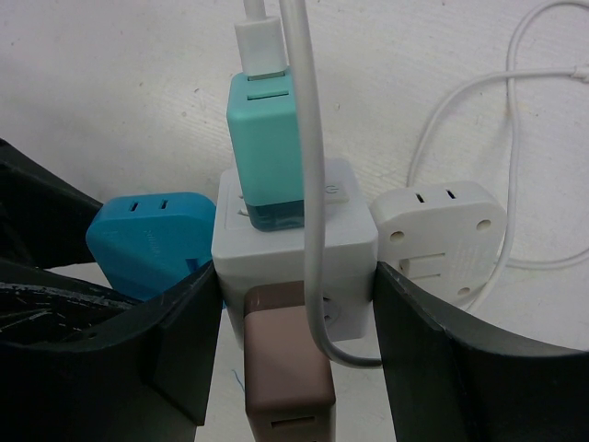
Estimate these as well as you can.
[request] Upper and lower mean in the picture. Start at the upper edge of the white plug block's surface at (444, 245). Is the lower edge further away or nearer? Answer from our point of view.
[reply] Further away.
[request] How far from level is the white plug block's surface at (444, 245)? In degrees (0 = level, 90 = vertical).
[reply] 42°.
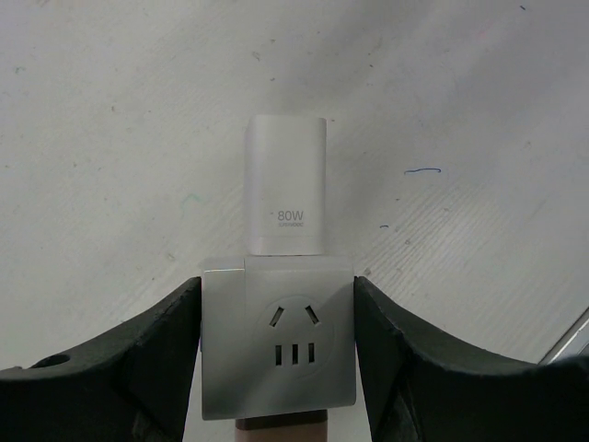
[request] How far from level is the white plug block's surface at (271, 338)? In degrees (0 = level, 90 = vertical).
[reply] 11°.
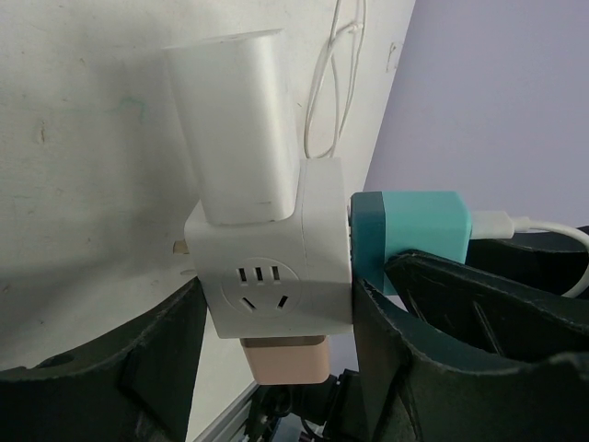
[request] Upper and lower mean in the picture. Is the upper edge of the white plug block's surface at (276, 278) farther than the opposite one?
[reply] No.
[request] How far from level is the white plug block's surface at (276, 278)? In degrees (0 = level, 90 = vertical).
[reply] 64°.
